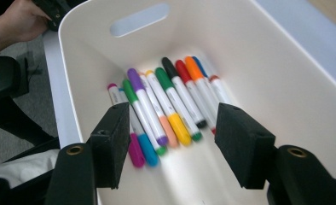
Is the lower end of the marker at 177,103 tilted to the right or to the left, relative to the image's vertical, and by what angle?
To the right by 30 deg
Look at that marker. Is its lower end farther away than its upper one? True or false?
False
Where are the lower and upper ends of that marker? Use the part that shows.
199,140 and 157,68
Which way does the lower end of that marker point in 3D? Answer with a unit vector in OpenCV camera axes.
[0.46, 0.82, -0.35]
